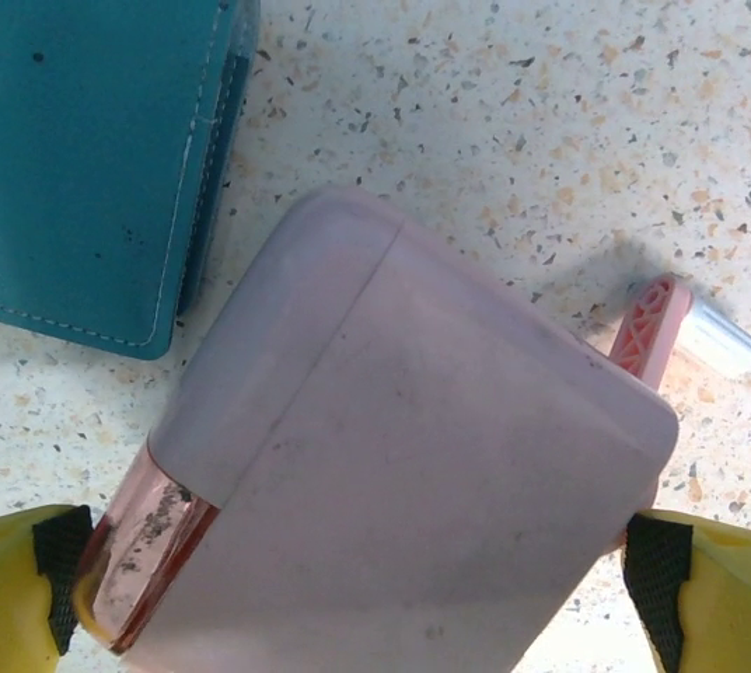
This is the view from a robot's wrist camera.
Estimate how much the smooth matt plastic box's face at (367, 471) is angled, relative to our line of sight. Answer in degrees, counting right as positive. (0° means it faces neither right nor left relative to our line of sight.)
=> 5
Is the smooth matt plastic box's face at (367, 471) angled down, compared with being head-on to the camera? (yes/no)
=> yes
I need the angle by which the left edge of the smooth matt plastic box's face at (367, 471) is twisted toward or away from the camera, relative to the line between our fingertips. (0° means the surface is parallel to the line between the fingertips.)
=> 4° toward the camera
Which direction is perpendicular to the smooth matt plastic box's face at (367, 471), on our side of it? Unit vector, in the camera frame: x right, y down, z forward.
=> [0.10, 0.20, -0.98]
